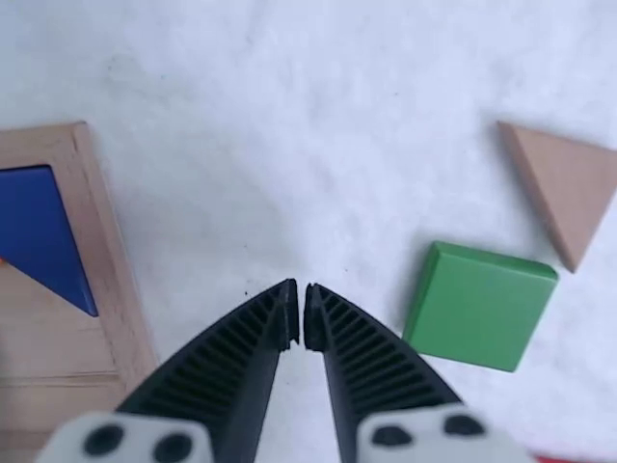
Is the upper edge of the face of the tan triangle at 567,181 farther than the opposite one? No
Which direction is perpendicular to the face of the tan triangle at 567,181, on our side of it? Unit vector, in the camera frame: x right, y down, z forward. [-0.08, 0.34, -0.94]
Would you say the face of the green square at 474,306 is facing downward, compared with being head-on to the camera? Yes
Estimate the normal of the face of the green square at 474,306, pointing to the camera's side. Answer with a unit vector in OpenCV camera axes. [-0.09, 0.36, -0.93]
